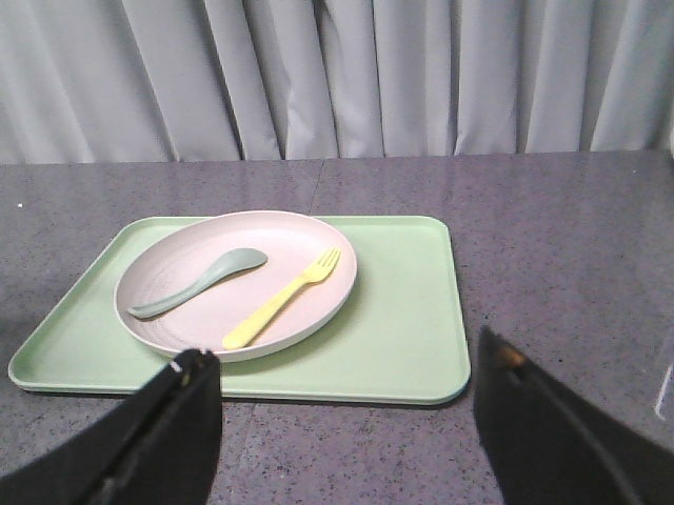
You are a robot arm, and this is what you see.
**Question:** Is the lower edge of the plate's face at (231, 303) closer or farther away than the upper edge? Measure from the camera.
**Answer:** Closer

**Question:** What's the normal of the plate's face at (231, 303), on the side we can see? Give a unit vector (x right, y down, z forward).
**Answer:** (-0.04, -0.80, -0.60)

